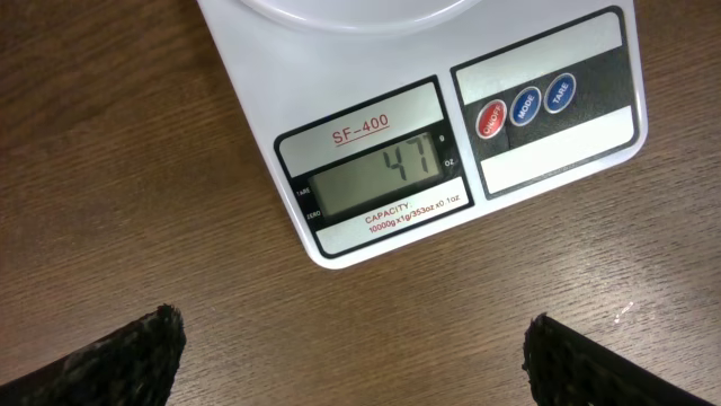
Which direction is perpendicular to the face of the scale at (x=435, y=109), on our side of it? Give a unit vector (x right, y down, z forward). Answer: [0.06, 0.26, -0.96]
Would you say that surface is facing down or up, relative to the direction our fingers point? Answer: up
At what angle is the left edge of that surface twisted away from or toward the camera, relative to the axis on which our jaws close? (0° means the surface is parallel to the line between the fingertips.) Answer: 3 degrees toward
